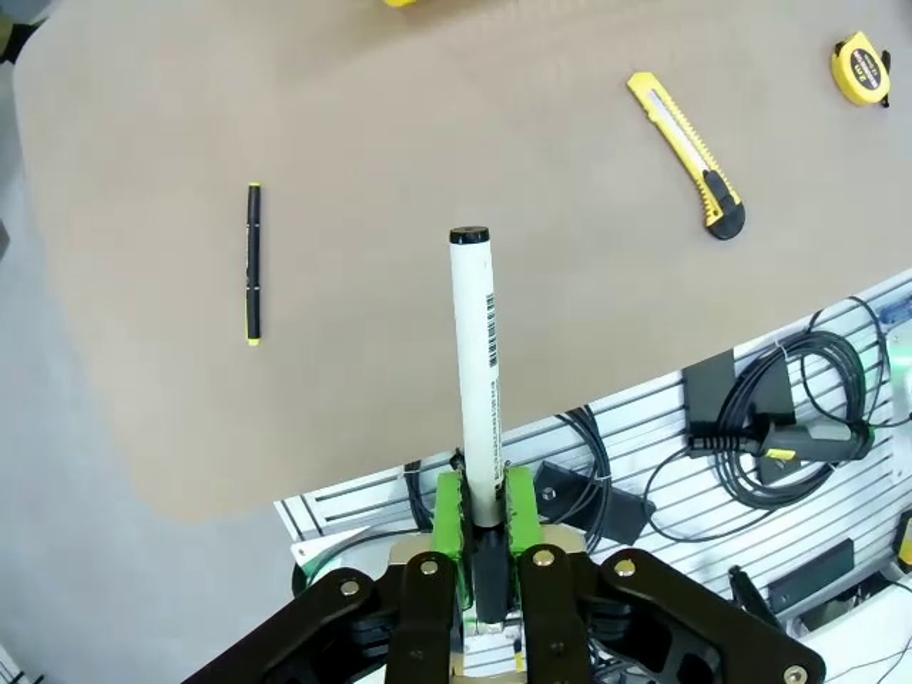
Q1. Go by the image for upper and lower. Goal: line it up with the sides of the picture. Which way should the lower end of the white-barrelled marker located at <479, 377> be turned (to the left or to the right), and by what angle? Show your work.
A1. Ends: lower <490, 526>; upper <468, 227>
Result: Turn it to the left by 4°

